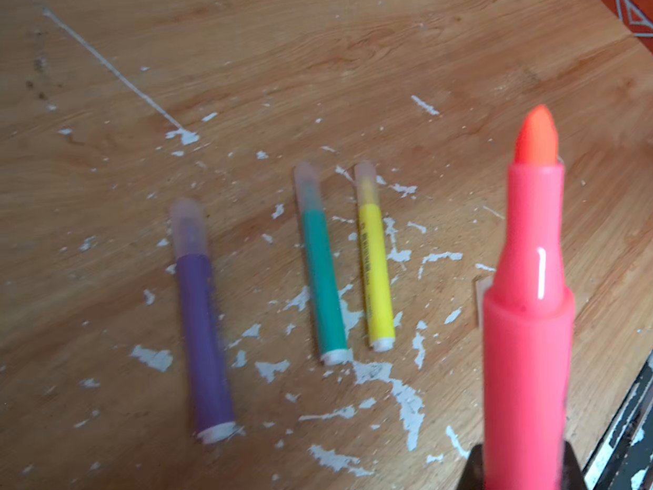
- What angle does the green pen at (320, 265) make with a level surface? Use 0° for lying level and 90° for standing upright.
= 0°
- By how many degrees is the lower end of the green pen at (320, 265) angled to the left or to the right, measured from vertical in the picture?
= Right by 9°
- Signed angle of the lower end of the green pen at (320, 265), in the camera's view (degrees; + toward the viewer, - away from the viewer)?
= 26
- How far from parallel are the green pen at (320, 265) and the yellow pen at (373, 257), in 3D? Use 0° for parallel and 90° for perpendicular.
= 5°
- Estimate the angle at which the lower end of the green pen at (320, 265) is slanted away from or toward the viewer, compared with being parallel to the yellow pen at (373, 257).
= 0°
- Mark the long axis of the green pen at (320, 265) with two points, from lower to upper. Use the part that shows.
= (335, 365) and (304, 162)
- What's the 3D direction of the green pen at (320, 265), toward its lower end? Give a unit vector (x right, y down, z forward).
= x=0.13, y=0.88, z=-0.45
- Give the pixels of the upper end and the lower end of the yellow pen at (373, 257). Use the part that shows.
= (363, 161) and (384, 351)
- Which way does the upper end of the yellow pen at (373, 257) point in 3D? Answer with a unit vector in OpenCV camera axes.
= x=-0.05, y=-0.89, z=0.45
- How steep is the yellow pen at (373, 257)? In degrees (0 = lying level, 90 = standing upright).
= 0°
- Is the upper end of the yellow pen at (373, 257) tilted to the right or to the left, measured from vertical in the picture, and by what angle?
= Left by 6°
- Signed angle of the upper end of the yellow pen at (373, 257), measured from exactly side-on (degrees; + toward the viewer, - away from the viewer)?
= -26
